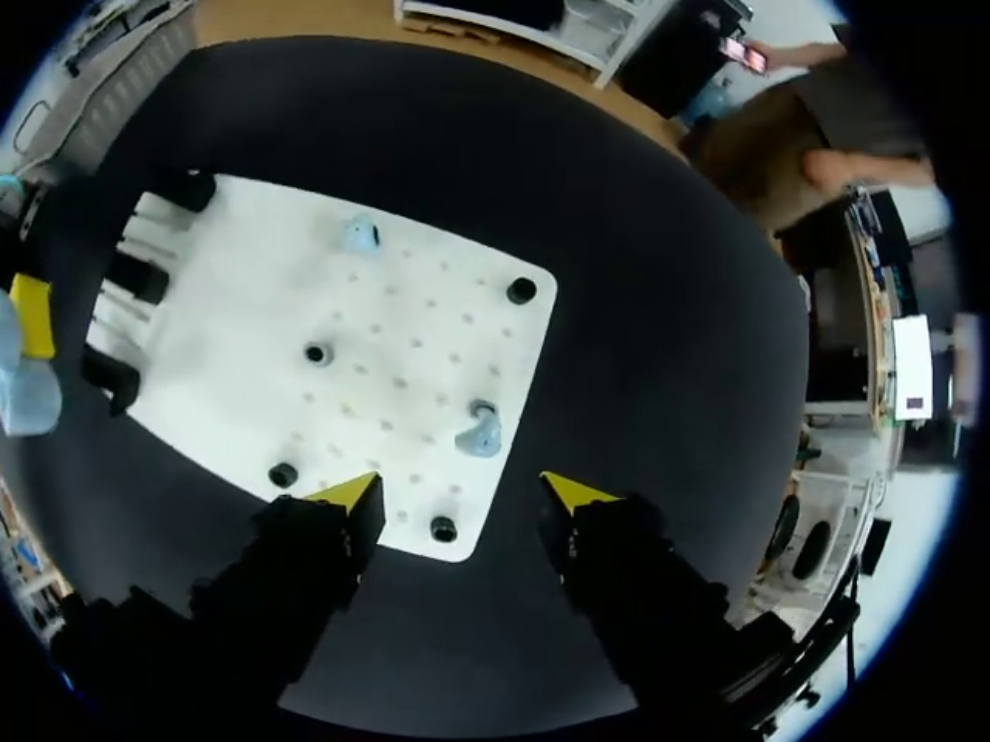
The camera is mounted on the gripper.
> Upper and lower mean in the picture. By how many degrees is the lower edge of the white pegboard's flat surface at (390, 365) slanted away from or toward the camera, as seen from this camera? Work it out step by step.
Normal (right, down, forward): (0.25, -0.05, -0.97)
Result: Toward the camera by 4°.
